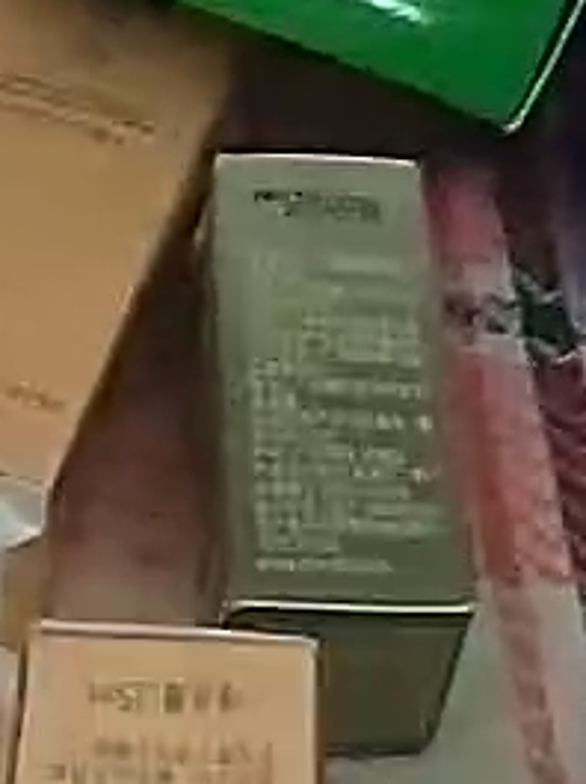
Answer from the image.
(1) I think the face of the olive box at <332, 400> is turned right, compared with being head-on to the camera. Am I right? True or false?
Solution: True
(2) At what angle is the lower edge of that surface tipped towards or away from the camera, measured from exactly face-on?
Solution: Towards the camera by 44°
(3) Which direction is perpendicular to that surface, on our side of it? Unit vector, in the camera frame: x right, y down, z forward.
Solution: x=0.12, y=-0.69, z=-0.71
